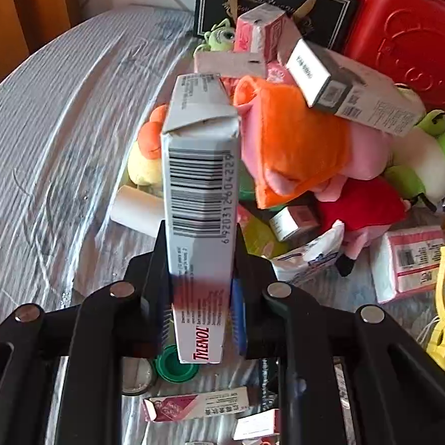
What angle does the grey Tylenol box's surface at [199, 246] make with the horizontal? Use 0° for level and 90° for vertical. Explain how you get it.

Normal (right, down, forward): x=-0.02, y=0.61, z=-0.79
Up: x=0.14, y=-0.38, z=-0.91
Result: 61 degrees

